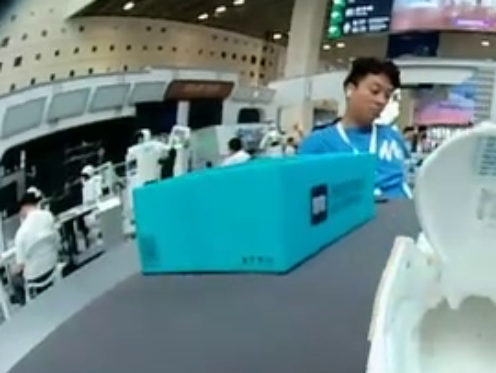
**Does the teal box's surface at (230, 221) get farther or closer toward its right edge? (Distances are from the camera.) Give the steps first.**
Normal (right, down, forward): x=-0.57, y=0.16, z=-0.81
Result: Closer.

